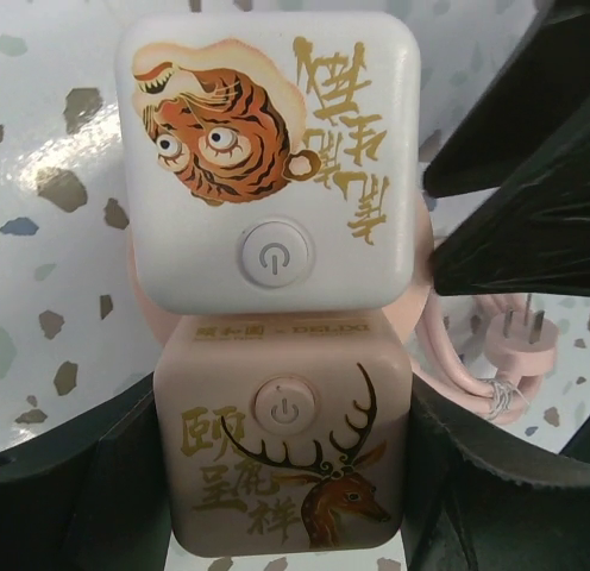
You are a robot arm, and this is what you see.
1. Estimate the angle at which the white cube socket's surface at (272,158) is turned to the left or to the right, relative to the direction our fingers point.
3 degrees right
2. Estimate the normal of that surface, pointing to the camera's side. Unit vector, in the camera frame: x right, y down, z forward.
(0.02, 0.23, -0.97)
